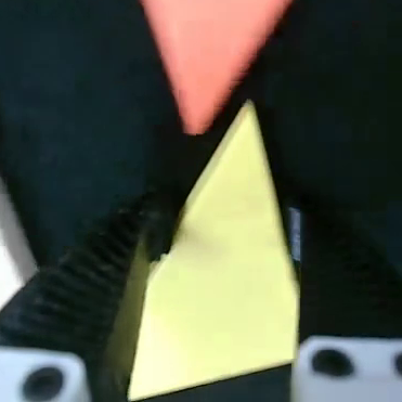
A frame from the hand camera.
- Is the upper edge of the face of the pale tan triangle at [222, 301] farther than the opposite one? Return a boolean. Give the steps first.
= Normal (right, down, forward): x=-0.09, y=0.58, z=-0.81
Result: false
